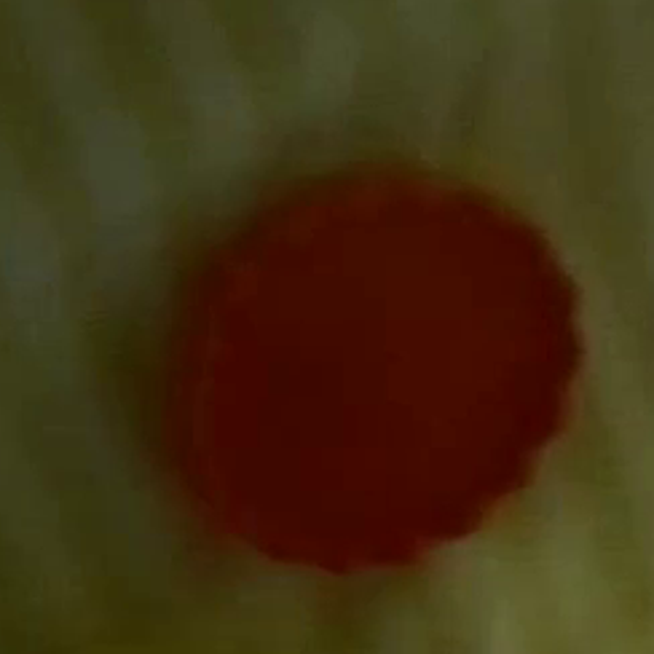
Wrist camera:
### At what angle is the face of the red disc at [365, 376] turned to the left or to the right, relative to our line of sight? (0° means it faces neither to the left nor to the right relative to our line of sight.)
22° right.

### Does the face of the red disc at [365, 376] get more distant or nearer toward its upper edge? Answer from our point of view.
Nearer.

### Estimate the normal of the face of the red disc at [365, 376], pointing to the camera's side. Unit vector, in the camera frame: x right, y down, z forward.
(0.35, 0.20, -0.91)

